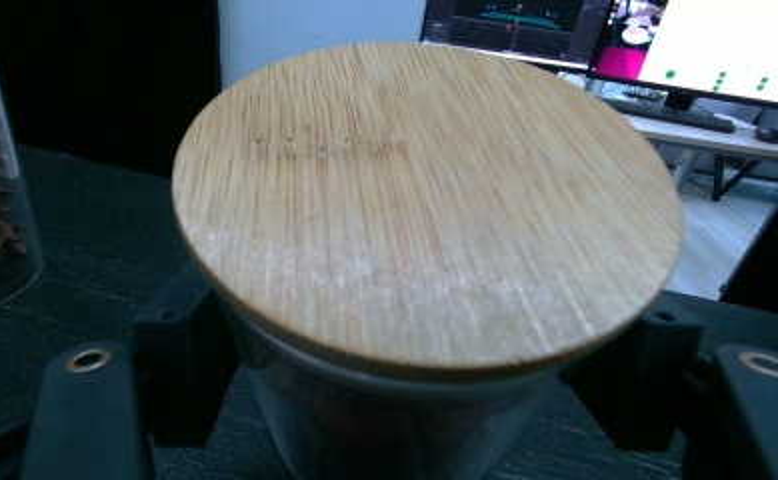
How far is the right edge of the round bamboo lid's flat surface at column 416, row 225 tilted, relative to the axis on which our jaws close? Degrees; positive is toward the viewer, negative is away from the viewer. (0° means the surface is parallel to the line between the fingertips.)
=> -1
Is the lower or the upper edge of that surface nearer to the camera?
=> lower
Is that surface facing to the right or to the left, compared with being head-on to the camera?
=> right
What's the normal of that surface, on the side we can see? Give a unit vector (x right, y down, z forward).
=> (0.09, -0.65, -0.76)
